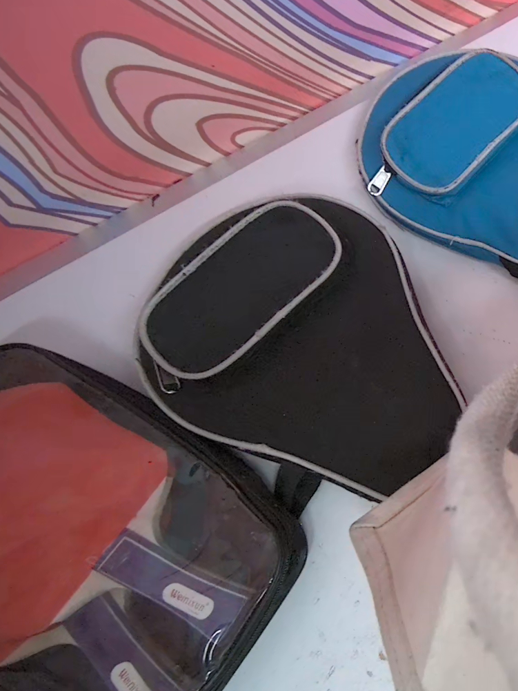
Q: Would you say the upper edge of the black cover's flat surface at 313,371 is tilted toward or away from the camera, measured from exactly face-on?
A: away from the camera
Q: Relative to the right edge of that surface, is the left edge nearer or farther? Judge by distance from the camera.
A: farther
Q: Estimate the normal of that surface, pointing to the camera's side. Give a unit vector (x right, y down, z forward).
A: [-0.56, -0.19, -0.81]
